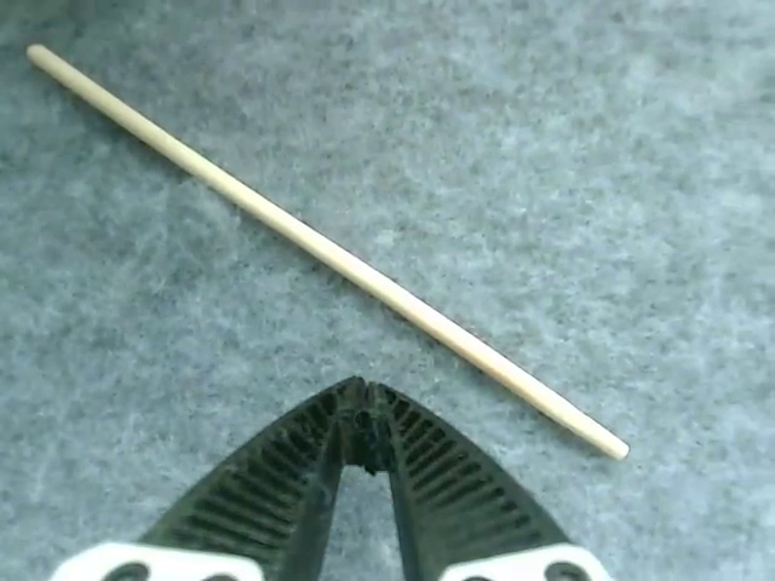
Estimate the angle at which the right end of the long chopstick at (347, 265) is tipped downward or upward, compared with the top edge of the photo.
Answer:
down by 34°
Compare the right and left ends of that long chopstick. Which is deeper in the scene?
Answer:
left
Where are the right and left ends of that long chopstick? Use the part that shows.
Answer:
(627, 453) and (27, 51)
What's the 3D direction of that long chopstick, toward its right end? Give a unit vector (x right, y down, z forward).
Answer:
(0.82, 0.55, -0.14)
